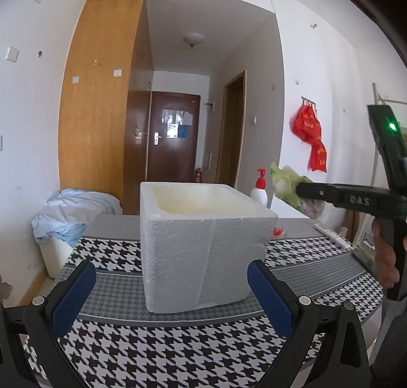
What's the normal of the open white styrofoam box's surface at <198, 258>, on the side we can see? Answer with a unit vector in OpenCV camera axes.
[0.34, 0.29, -0.90]
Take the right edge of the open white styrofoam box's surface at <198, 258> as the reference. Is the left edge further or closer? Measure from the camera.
closer
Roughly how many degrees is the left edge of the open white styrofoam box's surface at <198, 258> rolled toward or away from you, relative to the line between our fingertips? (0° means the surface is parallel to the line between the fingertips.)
toward by 10°
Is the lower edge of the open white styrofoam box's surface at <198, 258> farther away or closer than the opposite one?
farther away
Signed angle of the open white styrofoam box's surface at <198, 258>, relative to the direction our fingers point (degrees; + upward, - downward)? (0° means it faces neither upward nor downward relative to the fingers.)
-6
